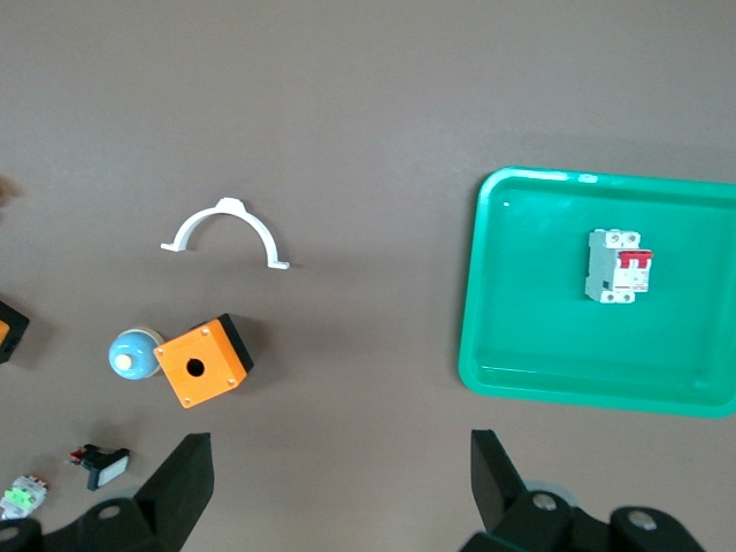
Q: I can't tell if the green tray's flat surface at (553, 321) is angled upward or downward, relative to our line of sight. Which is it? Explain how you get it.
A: Normal (right, down, forward): (-0.06, 0.15, -0.99)
Result: downward
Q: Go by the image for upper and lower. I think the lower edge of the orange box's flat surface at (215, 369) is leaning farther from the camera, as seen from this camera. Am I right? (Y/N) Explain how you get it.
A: Normal (right, down, forward): (-0.05, 0.14, -0.99)
Result: Y
